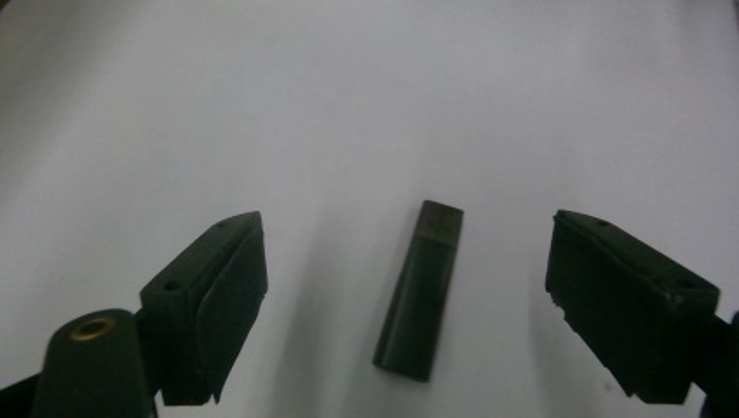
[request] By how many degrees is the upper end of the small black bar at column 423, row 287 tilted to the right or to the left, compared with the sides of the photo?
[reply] 15 degrees right
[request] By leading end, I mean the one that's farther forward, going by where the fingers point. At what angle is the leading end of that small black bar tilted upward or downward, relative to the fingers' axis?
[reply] 46 degrees up
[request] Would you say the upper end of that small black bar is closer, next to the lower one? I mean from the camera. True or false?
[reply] False
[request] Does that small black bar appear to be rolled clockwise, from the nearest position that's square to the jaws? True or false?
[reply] True
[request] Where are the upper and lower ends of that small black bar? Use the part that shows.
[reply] column 445, row 205 and column 399, row 374
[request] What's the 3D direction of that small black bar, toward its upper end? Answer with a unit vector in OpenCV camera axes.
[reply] (0.32, -0.85, 0.42)
